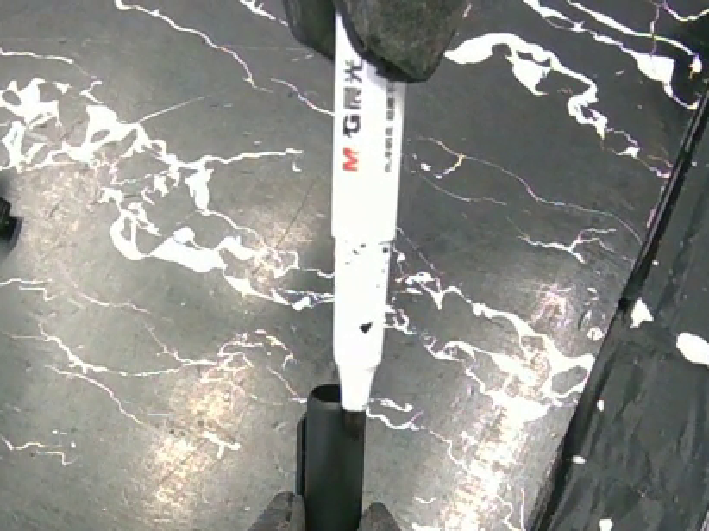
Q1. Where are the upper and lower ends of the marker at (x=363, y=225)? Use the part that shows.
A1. (x=370, y=16) and (x=357, y=411)

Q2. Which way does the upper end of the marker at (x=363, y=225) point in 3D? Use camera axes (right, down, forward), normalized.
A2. (0.03, -0.95, -0.30)

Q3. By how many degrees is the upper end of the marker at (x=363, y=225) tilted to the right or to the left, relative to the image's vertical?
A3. to the right by 2°

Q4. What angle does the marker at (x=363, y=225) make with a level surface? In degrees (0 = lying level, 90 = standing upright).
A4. 37°

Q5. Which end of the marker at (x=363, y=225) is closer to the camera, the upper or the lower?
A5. the upper end

